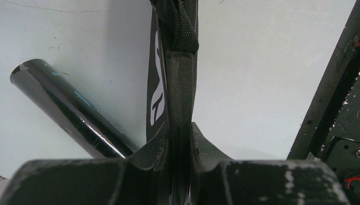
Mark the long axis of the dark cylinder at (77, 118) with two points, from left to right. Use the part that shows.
(20, 64) and (123, 162)
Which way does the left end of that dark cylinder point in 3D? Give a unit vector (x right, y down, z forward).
x=-0.72, y=-0.70, z=-0.03
